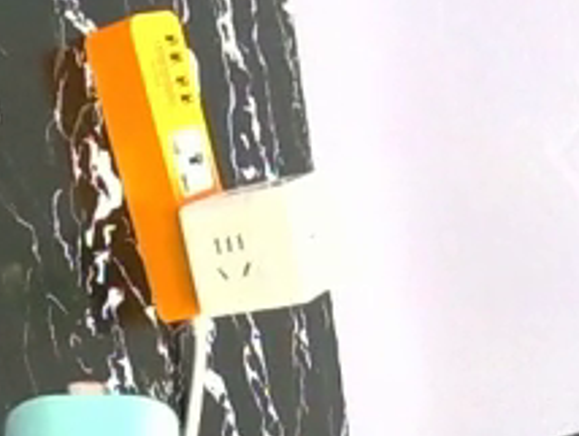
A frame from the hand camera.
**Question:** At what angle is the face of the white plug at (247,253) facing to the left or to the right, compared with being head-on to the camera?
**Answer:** To the left by 25 degrees

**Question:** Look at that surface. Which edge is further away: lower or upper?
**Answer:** The lower edge

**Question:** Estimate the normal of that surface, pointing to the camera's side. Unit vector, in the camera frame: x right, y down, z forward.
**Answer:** [-0.38, 0.17, -0.91]

